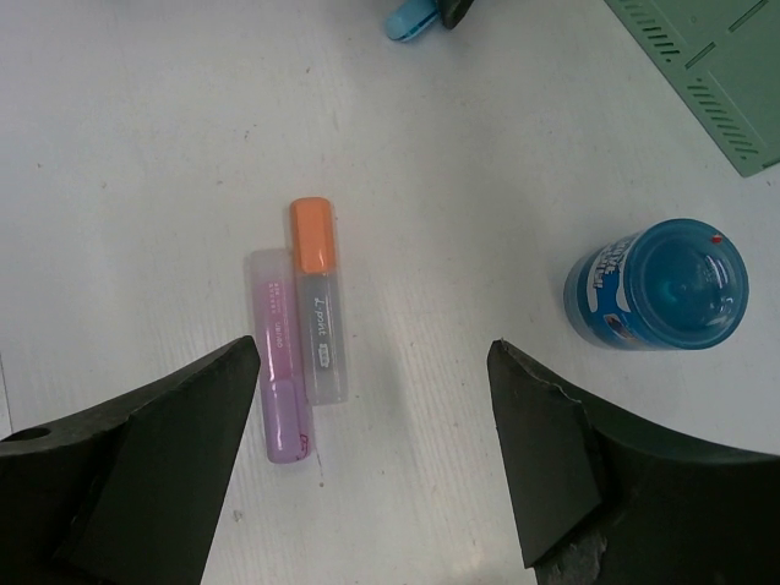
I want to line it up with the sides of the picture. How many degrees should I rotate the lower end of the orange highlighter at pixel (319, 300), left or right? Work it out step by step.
Ends: lower (330, 403); upper (309, 197)
Result: Turn it left by 6°
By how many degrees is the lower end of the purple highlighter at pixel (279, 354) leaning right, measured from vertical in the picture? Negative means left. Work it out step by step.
Ends: lower (290, 462); upper (268, 250)
Result: 6
